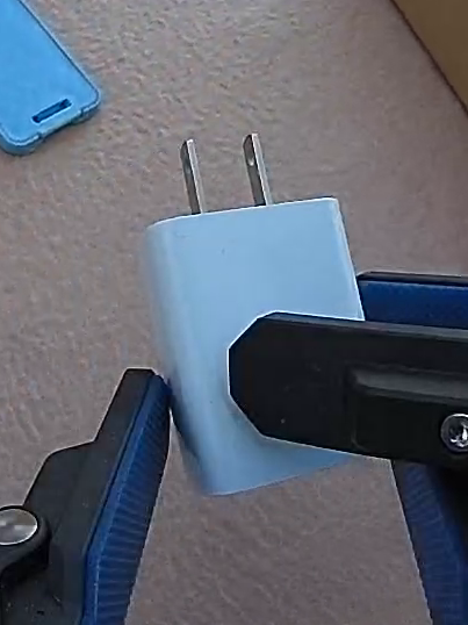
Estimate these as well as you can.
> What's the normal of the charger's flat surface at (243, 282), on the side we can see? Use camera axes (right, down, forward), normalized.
(0.18, -0.16, -0.97)
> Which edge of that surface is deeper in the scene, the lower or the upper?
Upper.
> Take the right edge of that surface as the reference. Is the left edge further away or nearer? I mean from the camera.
Nearer.
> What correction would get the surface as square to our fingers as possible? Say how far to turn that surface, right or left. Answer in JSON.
{"turn": "left", "degrees": 15}
